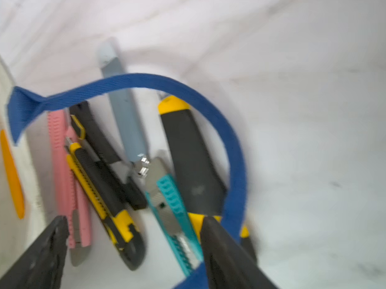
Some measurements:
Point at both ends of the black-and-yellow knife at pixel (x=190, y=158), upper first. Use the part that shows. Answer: (x=171, y=94) and (x=214, y=235)
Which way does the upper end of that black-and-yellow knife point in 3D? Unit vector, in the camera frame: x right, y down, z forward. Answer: (-0.30, -0.94, 0.17)
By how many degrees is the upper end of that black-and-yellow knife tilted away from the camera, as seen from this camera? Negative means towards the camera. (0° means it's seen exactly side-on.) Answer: 7
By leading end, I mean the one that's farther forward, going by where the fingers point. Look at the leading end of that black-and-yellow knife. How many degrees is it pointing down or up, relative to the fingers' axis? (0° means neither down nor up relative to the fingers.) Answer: 41° up
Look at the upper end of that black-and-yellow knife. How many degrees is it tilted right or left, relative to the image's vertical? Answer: 17° left
